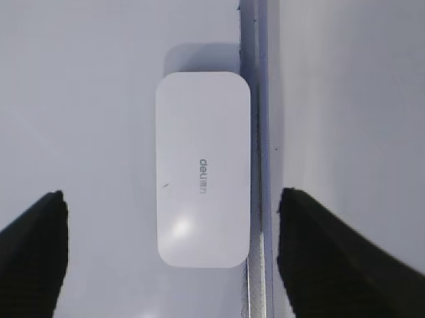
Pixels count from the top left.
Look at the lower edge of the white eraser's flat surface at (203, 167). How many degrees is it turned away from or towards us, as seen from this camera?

13 deg away

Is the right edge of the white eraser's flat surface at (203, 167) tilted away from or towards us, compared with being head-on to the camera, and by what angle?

2 deg towards

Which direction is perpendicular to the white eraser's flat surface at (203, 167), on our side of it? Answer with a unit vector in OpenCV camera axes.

x=-0.01, y=0.21, z=-0.98

